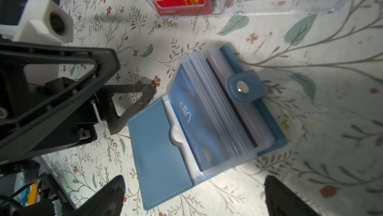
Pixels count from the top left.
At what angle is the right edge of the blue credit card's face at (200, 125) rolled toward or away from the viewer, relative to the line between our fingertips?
44 degrees toward
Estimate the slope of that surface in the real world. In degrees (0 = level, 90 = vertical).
19 degrees
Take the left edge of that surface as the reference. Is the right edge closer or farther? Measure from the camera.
Closer
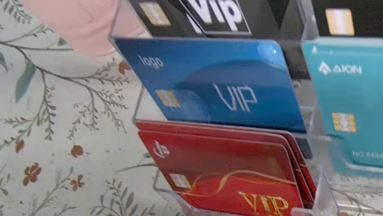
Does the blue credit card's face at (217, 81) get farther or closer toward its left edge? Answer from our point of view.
Farther
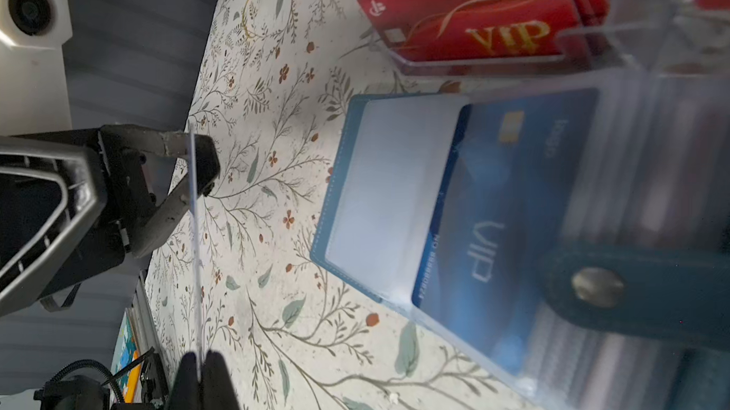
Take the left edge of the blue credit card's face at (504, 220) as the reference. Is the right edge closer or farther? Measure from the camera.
Closer
